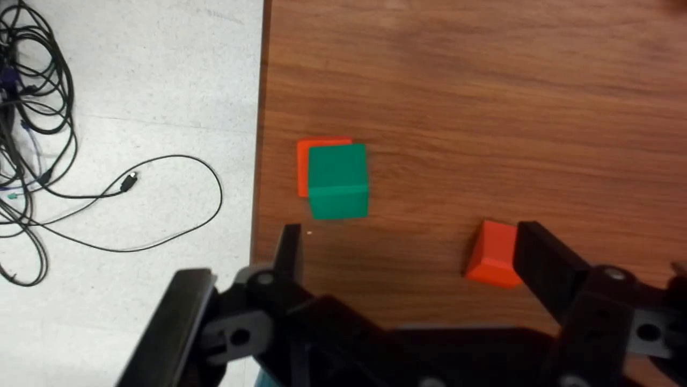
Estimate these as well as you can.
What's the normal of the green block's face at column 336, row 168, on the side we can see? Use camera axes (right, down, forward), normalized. (-0.08, -0.46, -0.88)
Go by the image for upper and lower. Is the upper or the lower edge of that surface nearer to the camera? The lower edge.
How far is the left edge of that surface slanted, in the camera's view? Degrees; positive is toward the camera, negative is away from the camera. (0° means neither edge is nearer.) -6
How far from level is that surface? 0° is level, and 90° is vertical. 41°.
